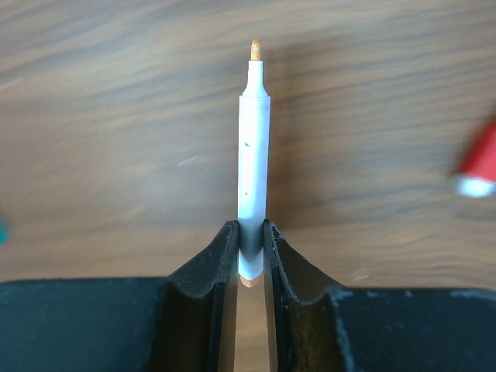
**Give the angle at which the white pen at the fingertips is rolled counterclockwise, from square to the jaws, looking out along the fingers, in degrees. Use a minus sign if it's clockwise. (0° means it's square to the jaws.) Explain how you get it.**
Ends: upper (258,39); lower (249,286)
Axis, lower to upper (right, down, forward): (0.03, -0.94, -0.34)
Fingers: (0.01, -0.76, 0.65)
Result: -2

